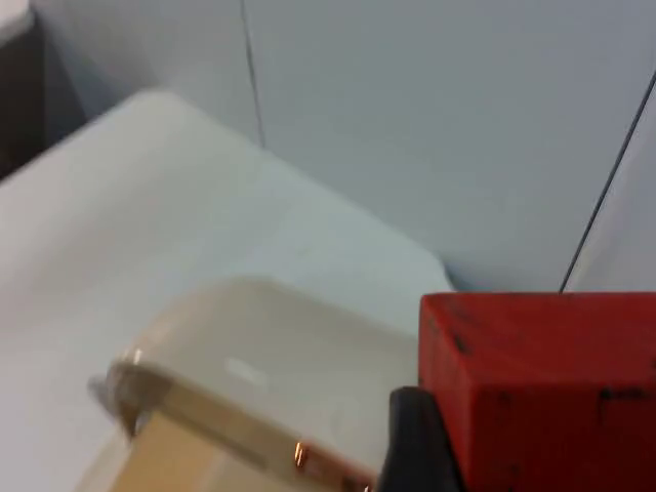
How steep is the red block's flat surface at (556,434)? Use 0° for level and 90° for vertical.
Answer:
44 degrees
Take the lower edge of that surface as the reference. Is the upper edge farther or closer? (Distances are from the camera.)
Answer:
closer
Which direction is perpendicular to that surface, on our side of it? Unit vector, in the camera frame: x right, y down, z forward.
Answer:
x=-0.05, y=0.09, z=-0.99
